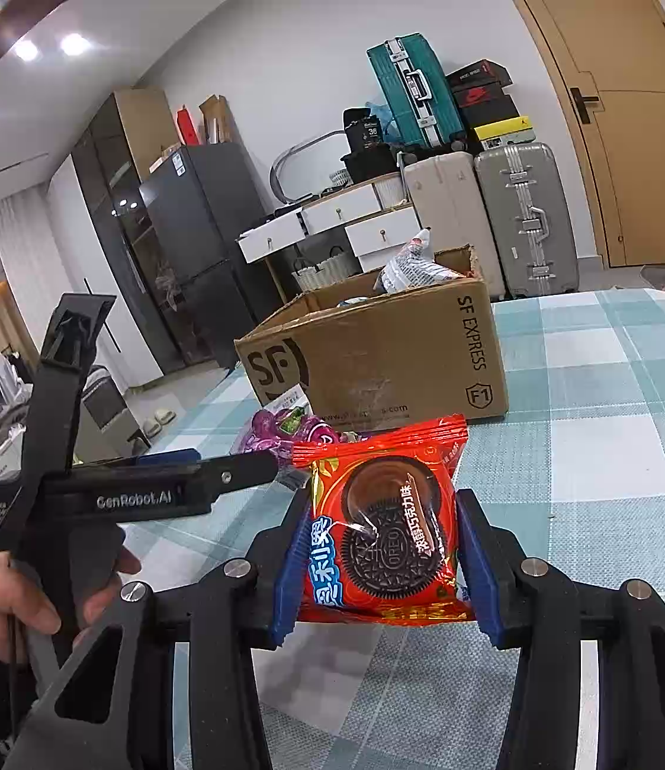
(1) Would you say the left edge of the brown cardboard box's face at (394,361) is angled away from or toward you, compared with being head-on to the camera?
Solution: Away from me.
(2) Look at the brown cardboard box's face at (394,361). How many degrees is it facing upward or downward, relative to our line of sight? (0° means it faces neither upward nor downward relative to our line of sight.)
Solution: Downward by 27 degrees.
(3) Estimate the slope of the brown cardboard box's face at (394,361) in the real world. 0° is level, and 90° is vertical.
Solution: 89 degrees.
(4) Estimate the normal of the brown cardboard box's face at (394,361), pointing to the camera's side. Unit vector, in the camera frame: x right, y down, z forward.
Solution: (-0.35, 0.50, -0.79)
